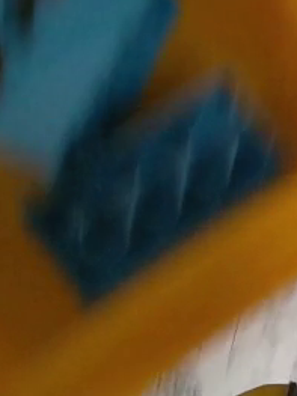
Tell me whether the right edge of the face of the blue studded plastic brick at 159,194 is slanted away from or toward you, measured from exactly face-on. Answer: toward
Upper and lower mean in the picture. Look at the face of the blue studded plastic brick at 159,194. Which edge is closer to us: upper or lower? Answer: lower
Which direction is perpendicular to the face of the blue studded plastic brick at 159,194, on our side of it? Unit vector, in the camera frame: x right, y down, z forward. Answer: [-0.19, -0.14, -0.97]
